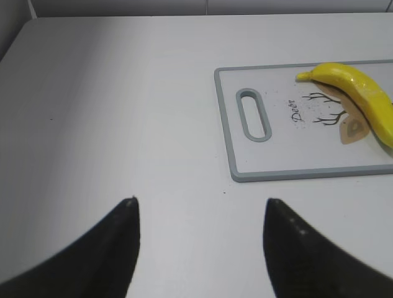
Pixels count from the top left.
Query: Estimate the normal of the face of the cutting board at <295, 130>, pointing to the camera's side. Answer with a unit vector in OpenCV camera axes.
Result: (-0.01, -0.61, -0.79)
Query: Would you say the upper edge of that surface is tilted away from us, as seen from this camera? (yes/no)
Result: Yes
